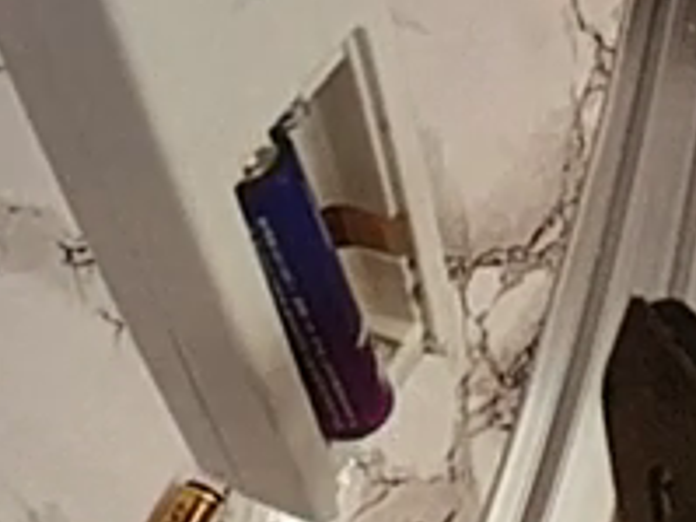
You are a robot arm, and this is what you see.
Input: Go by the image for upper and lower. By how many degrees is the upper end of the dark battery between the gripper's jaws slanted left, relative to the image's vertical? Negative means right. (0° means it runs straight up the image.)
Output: 21
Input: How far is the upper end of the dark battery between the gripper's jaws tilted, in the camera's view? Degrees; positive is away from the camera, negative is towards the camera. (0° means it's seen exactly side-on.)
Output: -49
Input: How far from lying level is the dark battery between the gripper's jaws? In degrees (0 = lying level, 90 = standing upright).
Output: 48 degrees
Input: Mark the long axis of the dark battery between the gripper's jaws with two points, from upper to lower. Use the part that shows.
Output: [253, 140] and [366, 434]
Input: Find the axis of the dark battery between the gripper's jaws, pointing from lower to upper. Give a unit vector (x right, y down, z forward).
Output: x=-0.22, y=-0.64, z=-0.73
